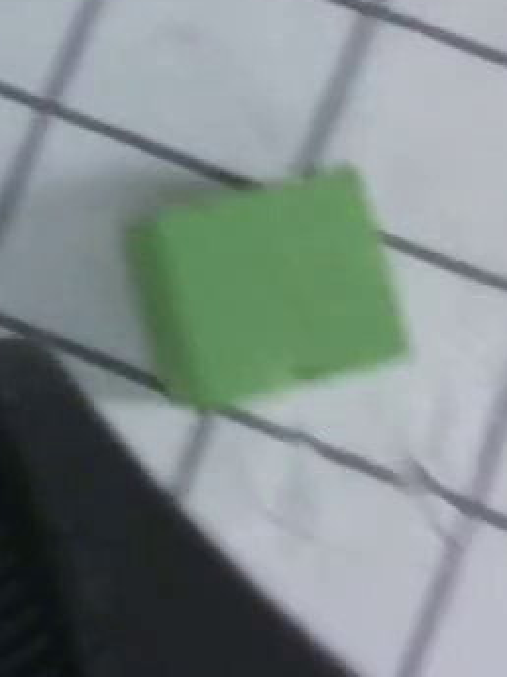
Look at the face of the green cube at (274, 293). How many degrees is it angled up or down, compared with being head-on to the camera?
2 degrees up

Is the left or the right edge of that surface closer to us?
left

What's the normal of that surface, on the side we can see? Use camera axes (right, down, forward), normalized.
[0.20, -0.01, -0.98]

